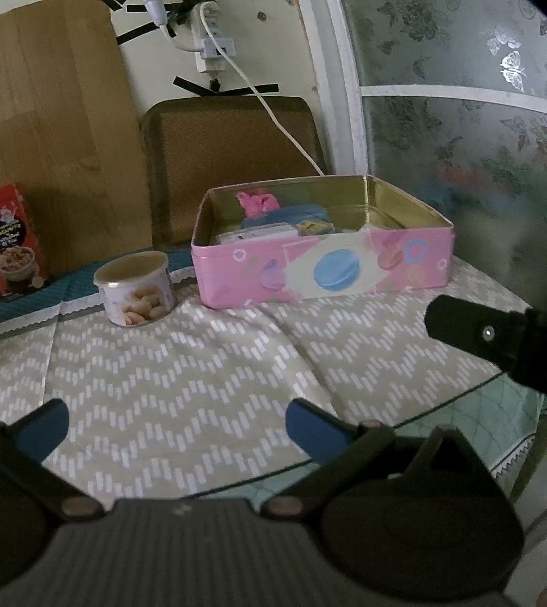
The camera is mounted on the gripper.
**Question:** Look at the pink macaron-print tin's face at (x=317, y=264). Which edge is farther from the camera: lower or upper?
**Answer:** Lower.

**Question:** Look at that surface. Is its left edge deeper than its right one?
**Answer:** No.

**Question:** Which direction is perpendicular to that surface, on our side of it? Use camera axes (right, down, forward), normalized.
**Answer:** [0.10, 0.47, -0.88]

